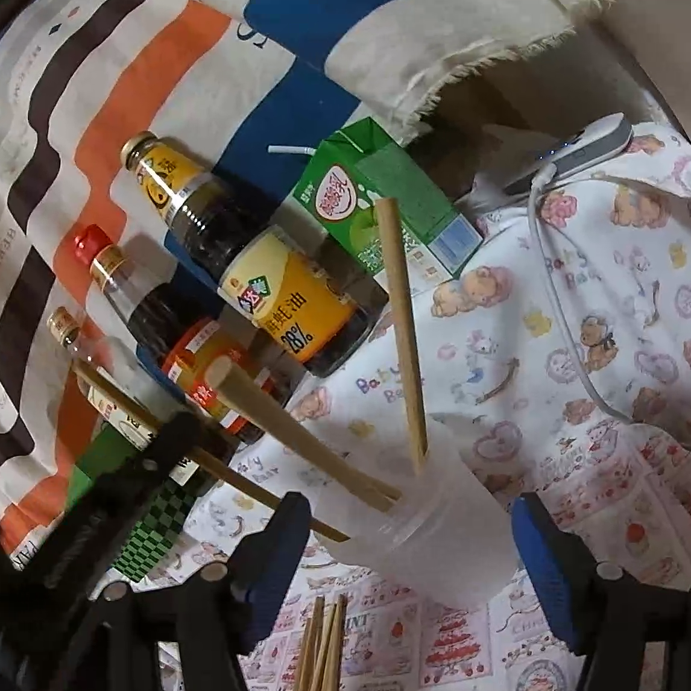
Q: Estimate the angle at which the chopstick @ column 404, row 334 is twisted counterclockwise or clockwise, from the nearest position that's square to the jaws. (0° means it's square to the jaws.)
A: counterclockwise by 7°
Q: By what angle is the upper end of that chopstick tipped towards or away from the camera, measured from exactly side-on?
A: towards the camera by 28°
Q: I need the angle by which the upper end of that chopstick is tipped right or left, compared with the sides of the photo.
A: left by 7°
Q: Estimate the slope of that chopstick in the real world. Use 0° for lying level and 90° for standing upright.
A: 55°
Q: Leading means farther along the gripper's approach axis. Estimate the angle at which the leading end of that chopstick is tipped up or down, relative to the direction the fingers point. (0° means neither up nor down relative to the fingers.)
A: down by 71°
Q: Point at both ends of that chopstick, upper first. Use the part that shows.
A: column 386, row 197 and column 422, row 472
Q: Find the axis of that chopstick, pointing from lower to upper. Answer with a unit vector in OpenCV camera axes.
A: (-0.20, -0.89, -0.40)
